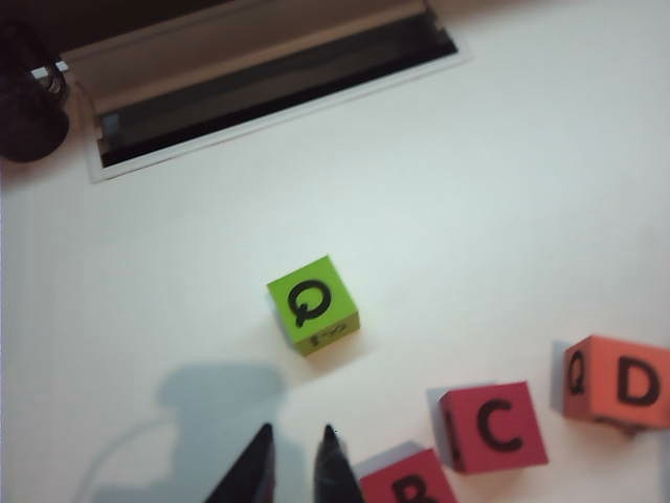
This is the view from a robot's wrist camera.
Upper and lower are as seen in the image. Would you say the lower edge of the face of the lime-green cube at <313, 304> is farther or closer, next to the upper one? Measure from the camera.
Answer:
closer
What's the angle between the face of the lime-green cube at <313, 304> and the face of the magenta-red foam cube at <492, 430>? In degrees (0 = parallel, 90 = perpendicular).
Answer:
2 degrees
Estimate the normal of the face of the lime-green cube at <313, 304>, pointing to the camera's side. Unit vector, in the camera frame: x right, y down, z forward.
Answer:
[-0.08, -0.39, -0.92]
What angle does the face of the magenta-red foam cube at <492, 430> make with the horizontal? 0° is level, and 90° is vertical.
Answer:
1 degree
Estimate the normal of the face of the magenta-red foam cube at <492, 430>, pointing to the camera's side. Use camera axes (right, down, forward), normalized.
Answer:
[-0.11, -0.41, -0.91]
